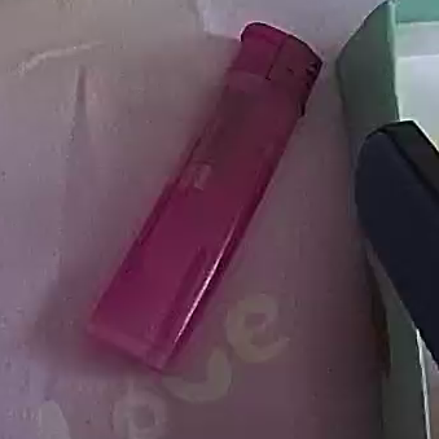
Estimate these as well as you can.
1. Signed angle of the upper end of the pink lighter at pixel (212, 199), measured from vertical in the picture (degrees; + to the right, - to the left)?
28
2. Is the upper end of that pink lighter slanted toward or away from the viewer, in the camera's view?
Away from the viewer
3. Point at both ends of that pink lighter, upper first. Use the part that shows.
(294, 36) and (120, 356)
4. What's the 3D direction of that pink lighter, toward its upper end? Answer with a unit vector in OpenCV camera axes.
(0.44, -0.85, 0.30)
